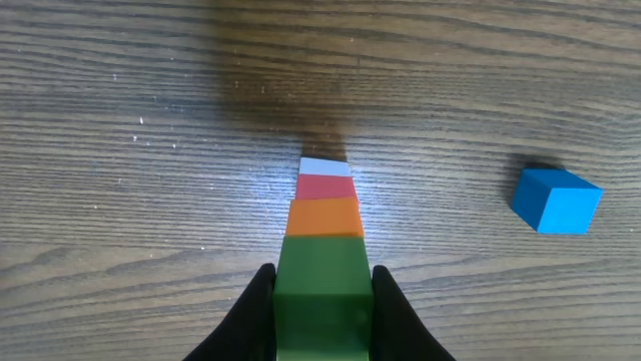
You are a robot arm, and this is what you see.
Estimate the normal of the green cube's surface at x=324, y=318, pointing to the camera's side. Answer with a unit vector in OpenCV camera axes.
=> x=-0.01, y=0.21, z=-0.98
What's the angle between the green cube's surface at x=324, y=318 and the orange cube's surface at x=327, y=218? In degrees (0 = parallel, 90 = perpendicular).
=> 77 deg.
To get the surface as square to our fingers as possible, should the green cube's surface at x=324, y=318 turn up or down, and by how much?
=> Turn it down by 16 deg.
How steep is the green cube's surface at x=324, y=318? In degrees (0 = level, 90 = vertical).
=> 10 deg.
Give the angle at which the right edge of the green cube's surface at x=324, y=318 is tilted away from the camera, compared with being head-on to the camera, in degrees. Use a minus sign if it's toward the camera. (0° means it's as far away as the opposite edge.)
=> 0
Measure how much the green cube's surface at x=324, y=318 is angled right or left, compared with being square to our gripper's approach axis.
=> 0 deg.
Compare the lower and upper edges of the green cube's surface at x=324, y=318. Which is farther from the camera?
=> The lower edge.
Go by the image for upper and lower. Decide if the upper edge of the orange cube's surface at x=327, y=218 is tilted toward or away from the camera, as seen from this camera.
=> Away from the camera.
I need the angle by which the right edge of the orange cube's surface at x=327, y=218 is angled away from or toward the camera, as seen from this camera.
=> Away from the camera by 2 deg.
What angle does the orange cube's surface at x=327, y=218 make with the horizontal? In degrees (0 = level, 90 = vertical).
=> 87 deg.
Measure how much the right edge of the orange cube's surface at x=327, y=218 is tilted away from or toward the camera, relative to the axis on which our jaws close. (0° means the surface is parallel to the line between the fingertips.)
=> Toward the camera by 1 deg.
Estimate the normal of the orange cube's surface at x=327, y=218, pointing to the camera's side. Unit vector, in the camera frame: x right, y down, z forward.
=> x=0.01, y=-0.90, z=-0.43
